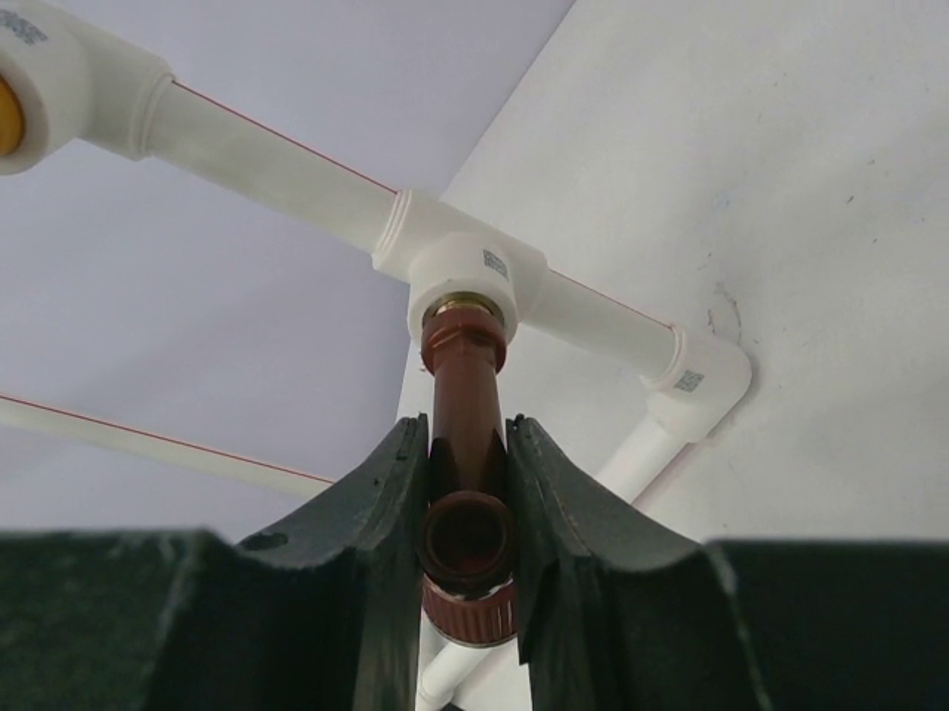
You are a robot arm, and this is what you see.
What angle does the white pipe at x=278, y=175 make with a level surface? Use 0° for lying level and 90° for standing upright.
86 degrees
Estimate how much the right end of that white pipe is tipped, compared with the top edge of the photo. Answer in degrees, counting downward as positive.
26
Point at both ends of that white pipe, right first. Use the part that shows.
x=386, y=227 and x=152, y=114
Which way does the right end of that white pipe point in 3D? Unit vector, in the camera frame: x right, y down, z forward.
[0.86, 0.36, 0.37]
